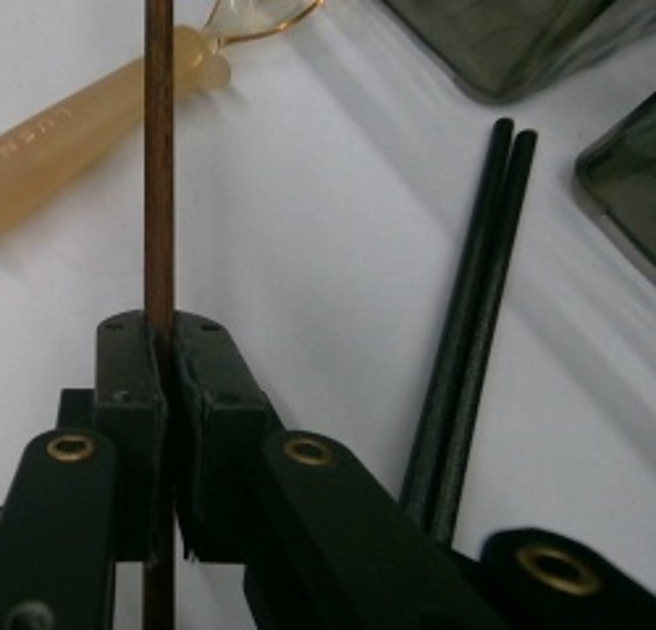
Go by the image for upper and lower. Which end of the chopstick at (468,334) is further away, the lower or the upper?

Upper

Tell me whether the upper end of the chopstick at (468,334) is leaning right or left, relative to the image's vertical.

Right

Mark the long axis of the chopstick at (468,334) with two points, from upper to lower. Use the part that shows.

(518,119) and (420,536)

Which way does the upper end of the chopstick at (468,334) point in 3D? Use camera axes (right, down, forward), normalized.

x=0.27, y=-0.84, z=0.48

